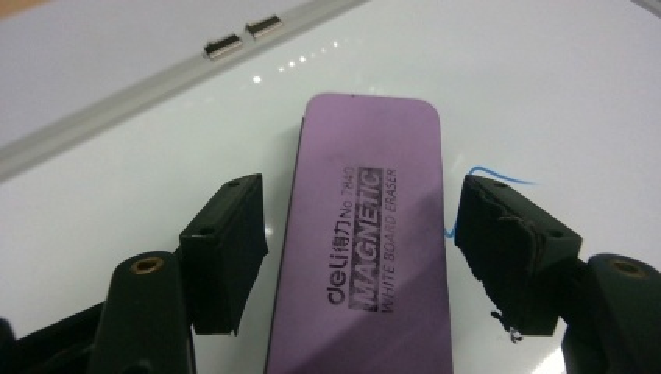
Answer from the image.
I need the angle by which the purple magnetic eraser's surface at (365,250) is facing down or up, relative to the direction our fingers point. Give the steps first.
Normal (right, down, forward): [0.02, -0.43, -0.90]
Fingers: [0.00, -0.30, 0.95]
Result: 43° up
